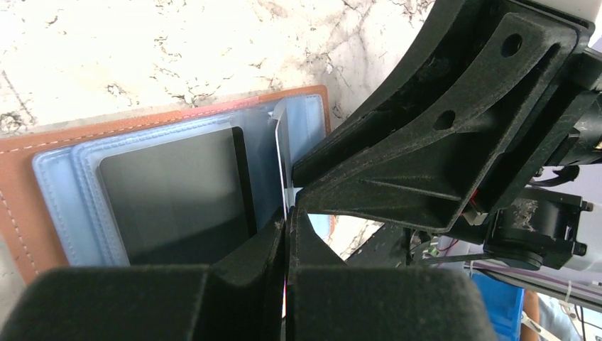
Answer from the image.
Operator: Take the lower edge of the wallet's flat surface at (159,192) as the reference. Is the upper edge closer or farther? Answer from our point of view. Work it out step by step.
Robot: Normal (right, down, forward): x=0.77, y=0.15, z=-0.62
Result: Closer.
